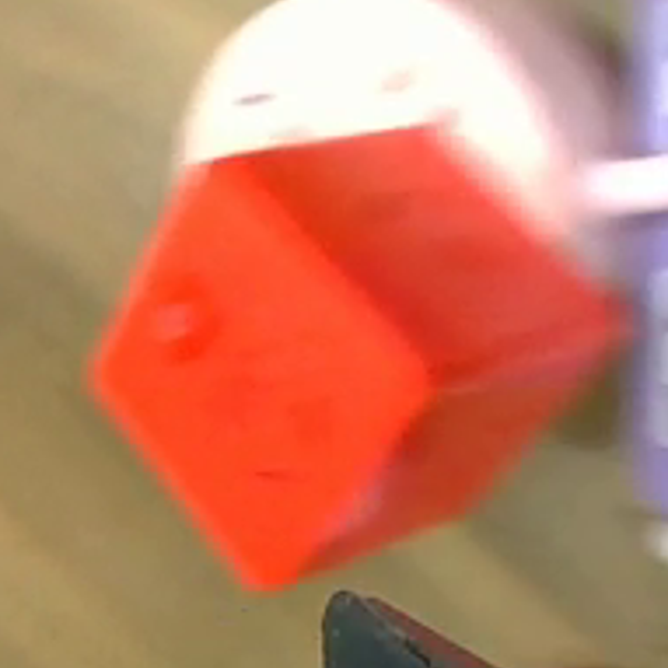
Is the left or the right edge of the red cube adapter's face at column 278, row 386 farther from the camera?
The left edge.
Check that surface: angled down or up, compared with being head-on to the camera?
Down.
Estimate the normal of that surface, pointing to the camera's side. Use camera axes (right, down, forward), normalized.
x=-0.60, y=0.18, z=-0.78
